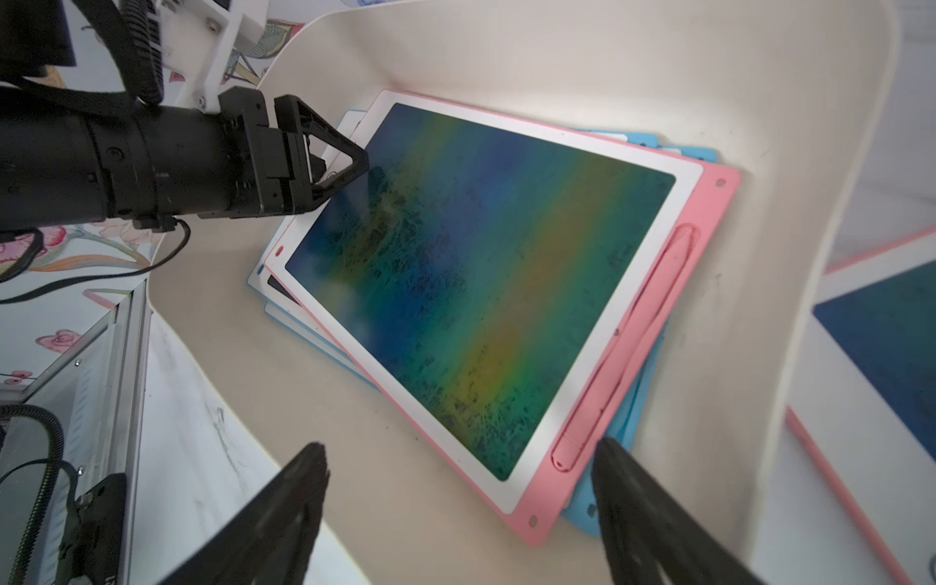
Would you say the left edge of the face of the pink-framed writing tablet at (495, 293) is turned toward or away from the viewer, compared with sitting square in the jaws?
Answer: Away
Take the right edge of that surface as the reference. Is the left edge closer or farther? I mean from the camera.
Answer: Farther
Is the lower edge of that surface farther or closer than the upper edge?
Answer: Closer
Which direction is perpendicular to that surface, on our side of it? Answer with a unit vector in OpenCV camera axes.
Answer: (-0.42, -0.28, -0.86)
